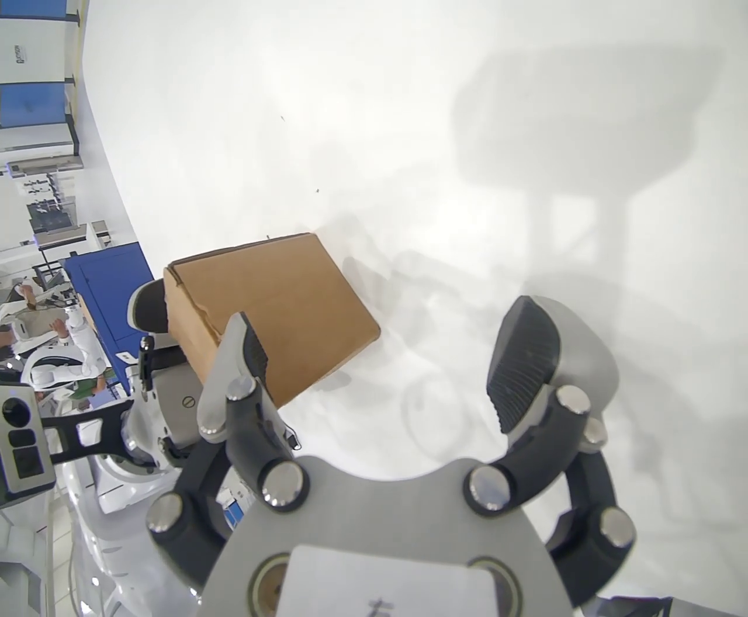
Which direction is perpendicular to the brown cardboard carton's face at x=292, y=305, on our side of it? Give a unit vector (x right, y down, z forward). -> x=0.55, y=-0.39, z=-0.74
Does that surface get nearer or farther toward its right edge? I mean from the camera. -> farther
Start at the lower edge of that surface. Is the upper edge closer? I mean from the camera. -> no
